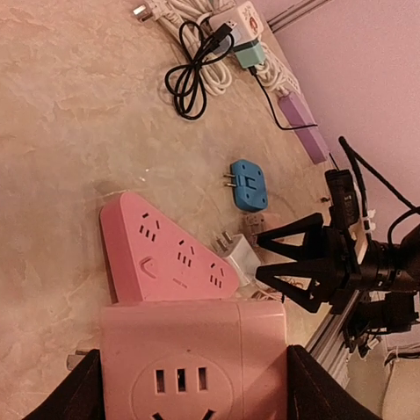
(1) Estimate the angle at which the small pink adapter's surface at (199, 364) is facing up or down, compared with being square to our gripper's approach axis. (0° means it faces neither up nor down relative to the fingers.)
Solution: 41 degrees up.
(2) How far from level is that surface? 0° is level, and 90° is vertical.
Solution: 35 degrees.
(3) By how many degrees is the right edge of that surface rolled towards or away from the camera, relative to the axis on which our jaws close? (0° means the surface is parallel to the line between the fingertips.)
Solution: 8 degrees away.
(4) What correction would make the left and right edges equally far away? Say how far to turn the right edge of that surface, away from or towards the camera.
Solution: Turn it 9 degrees towards the camera.
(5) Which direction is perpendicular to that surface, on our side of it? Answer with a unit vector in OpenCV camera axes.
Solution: [0.18, -0.26, -0.95]
